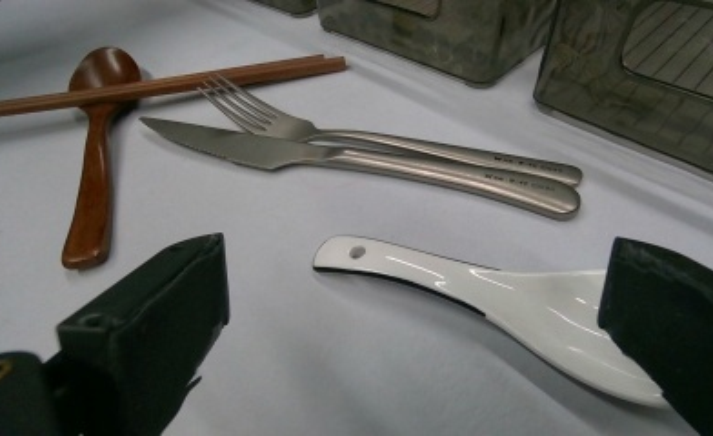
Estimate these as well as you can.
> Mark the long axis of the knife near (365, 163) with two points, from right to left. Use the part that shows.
(581, 195) and (139, 132)
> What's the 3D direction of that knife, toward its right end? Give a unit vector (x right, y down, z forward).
(0.94, 0.17, -0.29)
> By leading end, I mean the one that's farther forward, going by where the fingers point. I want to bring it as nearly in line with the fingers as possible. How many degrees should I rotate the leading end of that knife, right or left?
turn it 73° right
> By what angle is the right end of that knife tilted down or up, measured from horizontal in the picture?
8° down
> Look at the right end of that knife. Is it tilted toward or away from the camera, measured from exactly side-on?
toward
